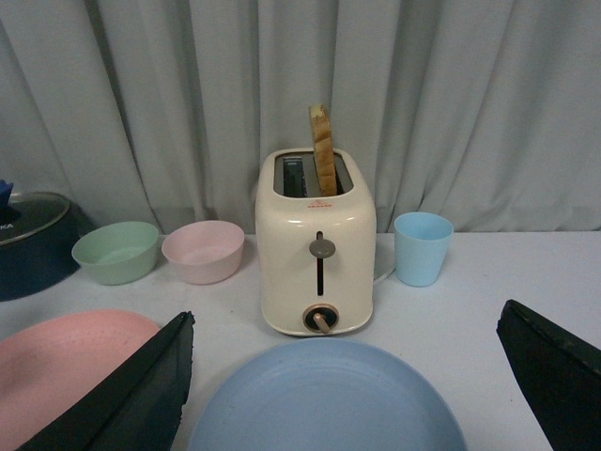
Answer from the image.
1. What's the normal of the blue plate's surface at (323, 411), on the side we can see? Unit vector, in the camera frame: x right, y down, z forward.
(-0.03, -0.85, -0.52)
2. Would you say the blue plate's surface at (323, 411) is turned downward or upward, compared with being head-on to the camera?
upward
